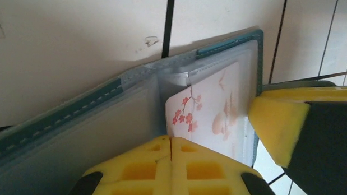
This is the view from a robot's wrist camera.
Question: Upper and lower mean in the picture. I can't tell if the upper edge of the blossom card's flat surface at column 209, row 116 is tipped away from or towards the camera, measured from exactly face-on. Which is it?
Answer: Towards

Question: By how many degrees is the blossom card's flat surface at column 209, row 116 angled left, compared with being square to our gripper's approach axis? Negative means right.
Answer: -44

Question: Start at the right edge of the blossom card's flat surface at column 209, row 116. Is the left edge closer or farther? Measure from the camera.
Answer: Closer

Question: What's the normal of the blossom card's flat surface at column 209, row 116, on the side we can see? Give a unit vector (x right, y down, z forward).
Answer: [0.70, 0.24, -0.68]

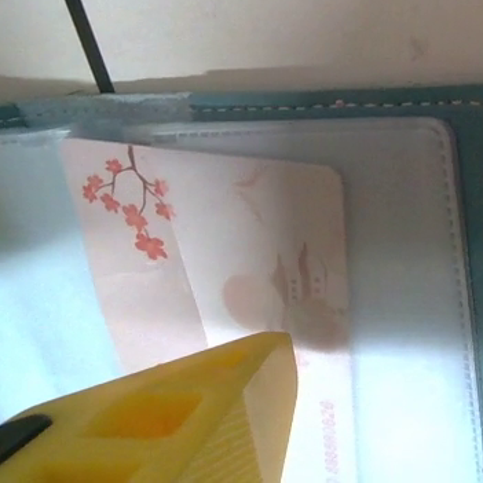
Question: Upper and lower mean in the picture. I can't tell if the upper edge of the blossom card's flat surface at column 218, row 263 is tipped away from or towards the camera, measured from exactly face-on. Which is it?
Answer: Towards

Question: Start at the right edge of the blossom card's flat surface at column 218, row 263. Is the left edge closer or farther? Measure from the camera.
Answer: Farther

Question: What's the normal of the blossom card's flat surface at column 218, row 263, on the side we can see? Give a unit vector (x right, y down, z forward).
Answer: [-0.53, 0.42, -0.74]

